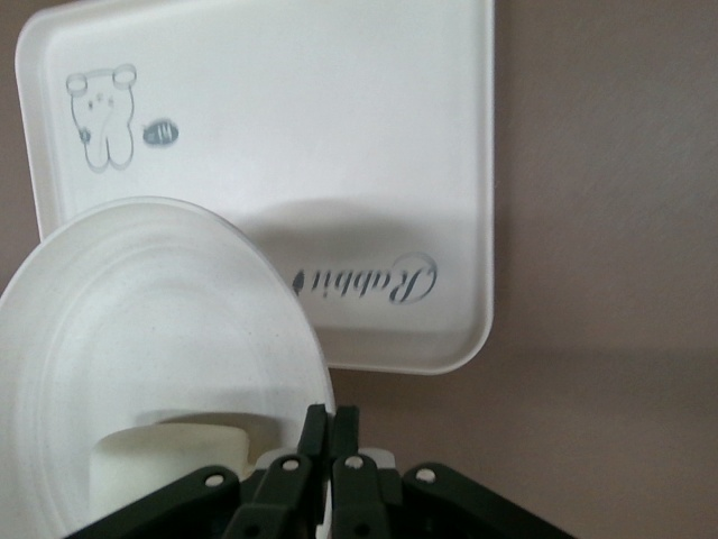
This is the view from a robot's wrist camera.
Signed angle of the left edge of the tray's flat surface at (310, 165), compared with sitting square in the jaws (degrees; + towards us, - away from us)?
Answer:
-17
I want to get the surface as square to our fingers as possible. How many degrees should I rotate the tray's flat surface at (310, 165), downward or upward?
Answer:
turn it 2° up
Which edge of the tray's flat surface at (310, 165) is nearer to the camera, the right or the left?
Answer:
right
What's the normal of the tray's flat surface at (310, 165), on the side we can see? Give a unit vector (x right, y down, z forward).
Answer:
(-0.30, 0.14, -0.95)
